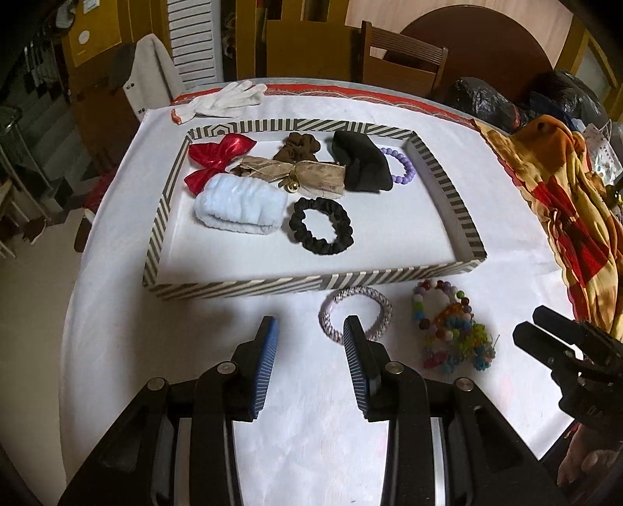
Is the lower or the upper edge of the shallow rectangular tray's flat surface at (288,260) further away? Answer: upper
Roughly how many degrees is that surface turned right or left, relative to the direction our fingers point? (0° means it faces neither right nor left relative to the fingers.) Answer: right by 7°
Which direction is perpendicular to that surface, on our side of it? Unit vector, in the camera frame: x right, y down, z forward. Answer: [0.10, -0.48, -0.87]
